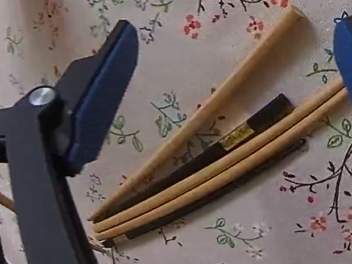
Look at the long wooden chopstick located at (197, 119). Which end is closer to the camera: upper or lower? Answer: Upper
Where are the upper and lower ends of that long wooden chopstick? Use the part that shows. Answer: (296, 8) and (92, 218)
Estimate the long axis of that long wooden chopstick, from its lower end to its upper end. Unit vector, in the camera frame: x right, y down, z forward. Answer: (0.50, -0.54, -0.68)
